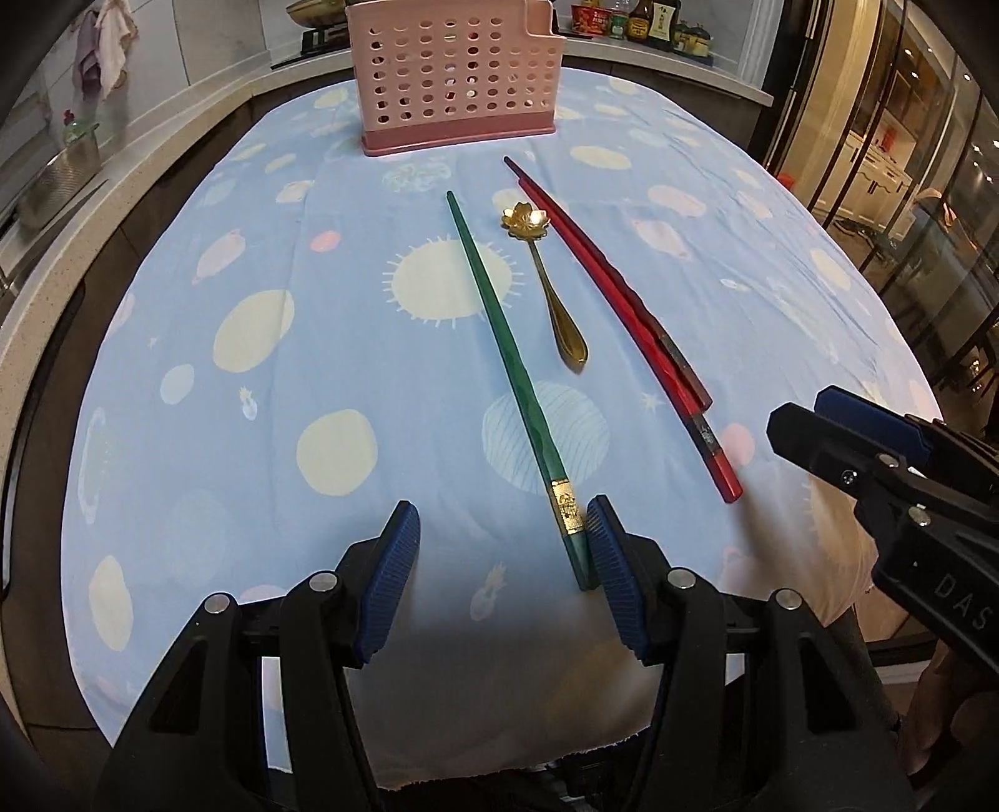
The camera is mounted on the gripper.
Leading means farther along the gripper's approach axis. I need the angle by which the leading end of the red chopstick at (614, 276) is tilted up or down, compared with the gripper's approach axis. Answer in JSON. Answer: {"direction": "up", "degrees": 45}
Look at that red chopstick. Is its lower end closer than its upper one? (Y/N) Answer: Y
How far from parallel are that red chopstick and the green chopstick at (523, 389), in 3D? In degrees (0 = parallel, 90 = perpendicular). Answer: 6°
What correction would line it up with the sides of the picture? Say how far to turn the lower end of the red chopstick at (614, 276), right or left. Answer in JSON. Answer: {"turn": "left", "degrees": 40}
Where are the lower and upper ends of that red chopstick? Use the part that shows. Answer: (710, 407) and (503, 158)
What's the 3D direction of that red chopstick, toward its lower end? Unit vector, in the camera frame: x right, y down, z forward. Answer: (0.37, 0.81, -0.45)
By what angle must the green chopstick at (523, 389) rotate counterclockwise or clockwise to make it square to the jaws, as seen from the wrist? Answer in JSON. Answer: {"turn": "clockwise", "degrees": 21}
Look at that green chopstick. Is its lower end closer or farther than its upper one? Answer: Closer
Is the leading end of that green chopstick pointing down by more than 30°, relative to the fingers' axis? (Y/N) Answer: N
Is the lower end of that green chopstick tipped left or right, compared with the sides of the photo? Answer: Right
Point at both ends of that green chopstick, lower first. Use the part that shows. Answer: (592, 589) and (448, 191)
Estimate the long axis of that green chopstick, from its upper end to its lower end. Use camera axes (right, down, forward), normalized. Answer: (0.27, 0.84, -0.48)
